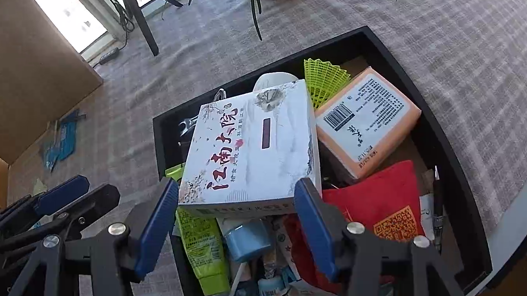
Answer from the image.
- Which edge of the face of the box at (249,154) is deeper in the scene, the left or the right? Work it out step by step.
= Normal (right, down, forward): x=-0.32, y=-0.51, z=-0.80
Result: the left edge
